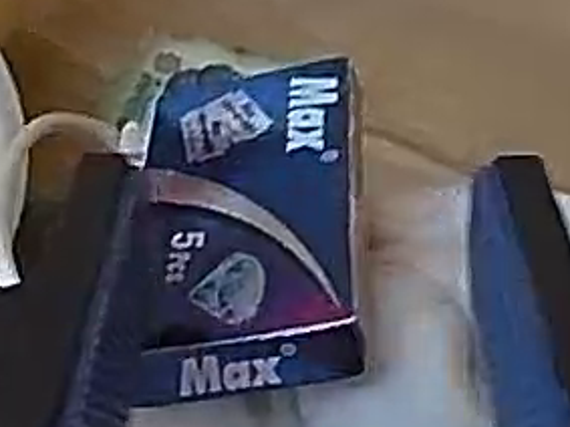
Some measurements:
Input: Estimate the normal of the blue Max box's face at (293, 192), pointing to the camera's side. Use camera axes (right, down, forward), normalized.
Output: x=-0.27, y=-0.70, z=-0.66
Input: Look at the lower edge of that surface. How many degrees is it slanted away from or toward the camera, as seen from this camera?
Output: toward the camera by 47 degrees
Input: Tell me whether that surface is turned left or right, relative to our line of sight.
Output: left
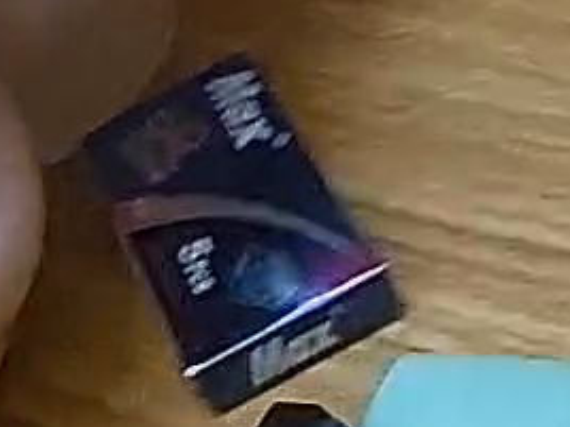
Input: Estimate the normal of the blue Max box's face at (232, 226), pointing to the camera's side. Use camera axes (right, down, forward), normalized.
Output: x=-0.30, y=-0.63, z=-0.72
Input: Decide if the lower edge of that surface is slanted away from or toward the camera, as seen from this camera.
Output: toward the camera
